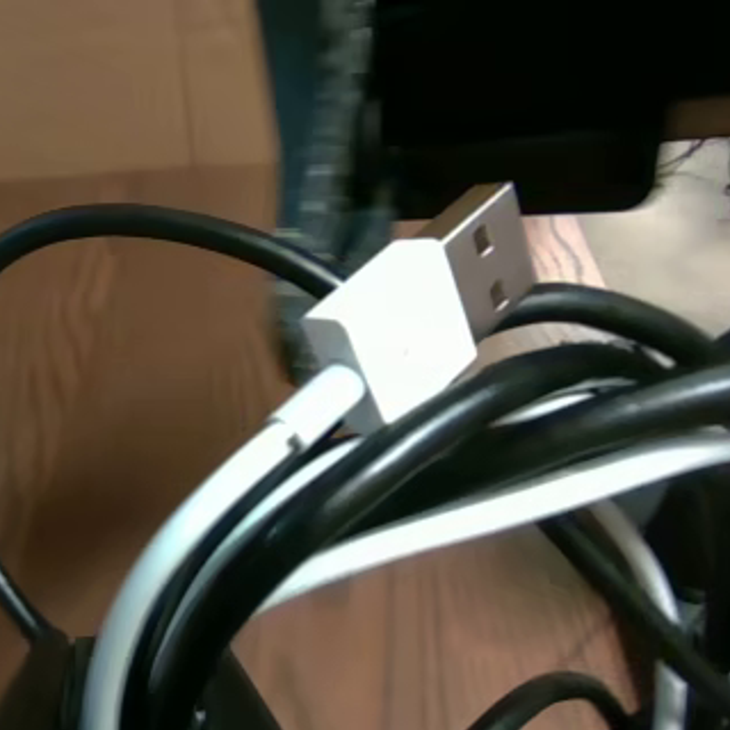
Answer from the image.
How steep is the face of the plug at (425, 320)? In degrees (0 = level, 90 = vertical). 51°
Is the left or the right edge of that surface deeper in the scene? Right
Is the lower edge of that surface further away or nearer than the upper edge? Nearer
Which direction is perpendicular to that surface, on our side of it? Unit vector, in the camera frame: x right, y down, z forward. [0.63, -0.11, -0.77]
